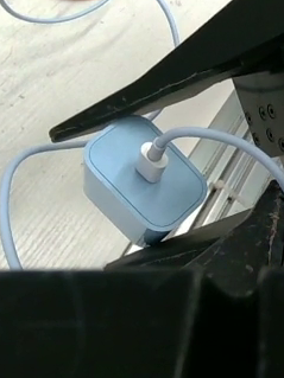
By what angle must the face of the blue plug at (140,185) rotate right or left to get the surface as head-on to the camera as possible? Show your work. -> Normal (right, down, forward): (0.33, -0.28, -0.90)
Result: Turn it left by 20°.
